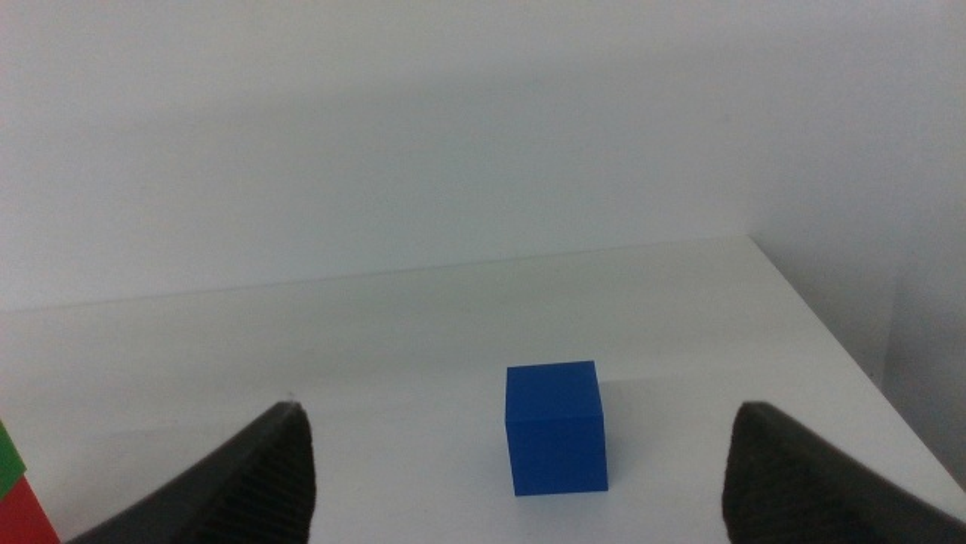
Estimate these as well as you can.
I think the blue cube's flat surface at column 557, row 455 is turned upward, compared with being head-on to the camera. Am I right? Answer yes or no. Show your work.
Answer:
Normal (right, down, forward): [-0.04, 0.54, -0.84]
Result: No
